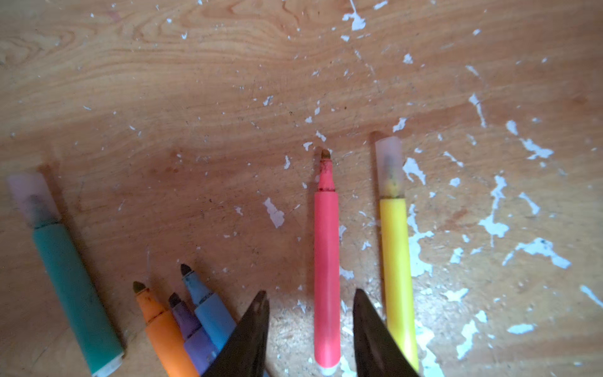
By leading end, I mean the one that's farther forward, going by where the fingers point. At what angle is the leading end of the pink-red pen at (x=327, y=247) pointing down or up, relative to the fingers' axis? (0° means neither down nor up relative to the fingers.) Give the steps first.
Ends: upper (x=326, y=149); lower (x=328, y=375)
Axis, lower to upper (right, down, forward): [0.00, -1.00, 0.06]
Fingers: [0.01, -0.48, 0.88]
Result: up by 58 degrees
